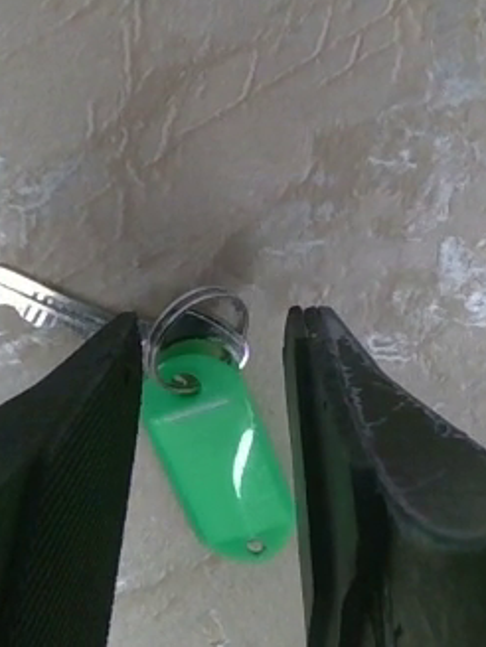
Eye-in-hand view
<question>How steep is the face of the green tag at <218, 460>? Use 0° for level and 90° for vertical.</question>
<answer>3°</answer>
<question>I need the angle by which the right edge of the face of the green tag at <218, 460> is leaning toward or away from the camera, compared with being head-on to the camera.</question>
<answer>4° away from the camera</answer>
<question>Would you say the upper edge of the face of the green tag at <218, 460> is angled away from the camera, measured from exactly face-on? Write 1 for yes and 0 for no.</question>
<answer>0</answer>
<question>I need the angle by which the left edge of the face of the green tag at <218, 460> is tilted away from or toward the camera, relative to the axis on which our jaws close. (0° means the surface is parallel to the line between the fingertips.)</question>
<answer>6° toward the camera</answer>
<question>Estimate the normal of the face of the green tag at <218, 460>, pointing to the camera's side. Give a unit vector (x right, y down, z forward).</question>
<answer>(0.09, 0.36, -0.93)</answer>
